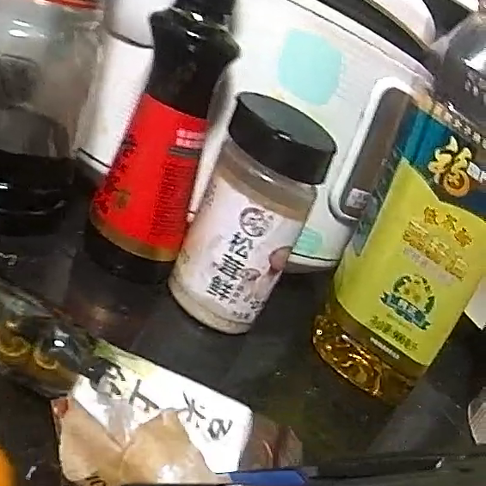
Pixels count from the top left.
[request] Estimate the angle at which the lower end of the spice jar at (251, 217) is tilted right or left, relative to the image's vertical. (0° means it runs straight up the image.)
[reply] 21° left.
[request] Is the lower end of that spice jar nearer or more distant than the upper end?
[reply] More distant.
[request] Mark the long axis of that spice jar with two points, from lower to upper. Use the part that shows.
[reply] (205, 327) and (289, 105)
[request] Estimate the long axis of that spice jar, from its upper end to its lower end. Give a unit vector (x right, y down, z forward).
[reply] x=-0.40, y=0.84, z=0.36
